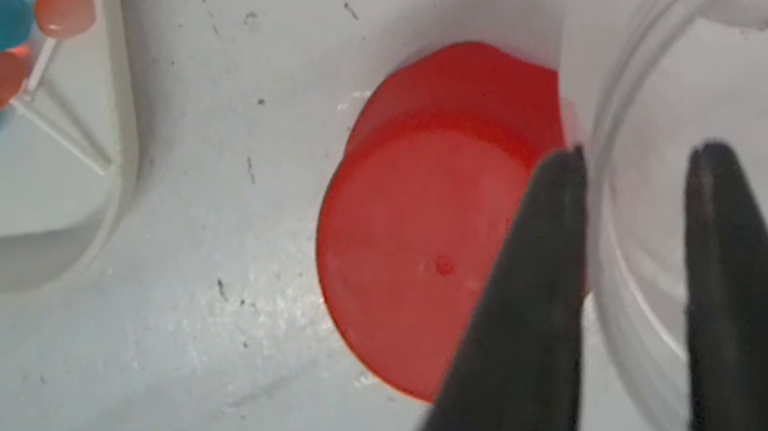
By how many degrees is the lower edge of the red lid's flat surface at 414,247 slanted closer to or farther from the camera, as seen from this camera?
32 degrees farther
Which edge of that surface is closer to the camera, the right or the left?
Right
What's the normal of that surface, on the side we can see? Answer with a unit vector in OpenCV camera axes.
[-0.34, 0.47, -0.81]
